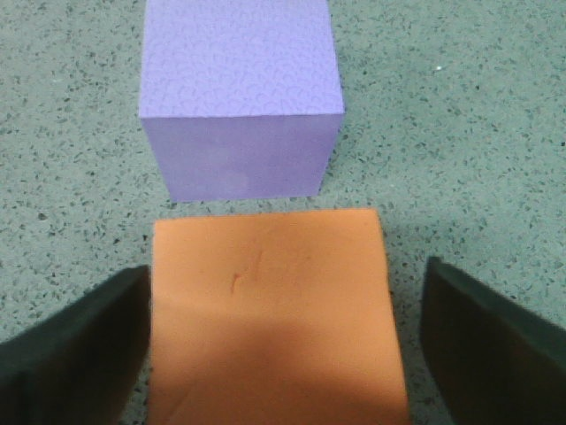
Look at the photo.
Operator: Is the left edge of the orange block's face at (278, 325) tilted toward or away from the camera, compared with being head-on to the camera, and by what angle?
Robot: toward the camera by 3°
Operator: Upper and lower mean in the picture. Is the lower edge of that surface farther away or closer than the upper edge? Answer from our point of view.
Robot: closer
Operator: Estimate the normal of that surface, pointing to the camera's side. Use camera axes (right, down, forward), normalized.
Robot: [0.05, -0.40, -0.92]
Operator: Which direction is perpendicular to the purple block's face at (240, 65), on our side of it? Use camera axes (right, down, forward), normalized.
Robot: [0.05, -0.39, -0.92]
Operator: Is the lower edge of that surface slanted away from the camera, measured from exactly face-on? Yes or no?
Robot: no
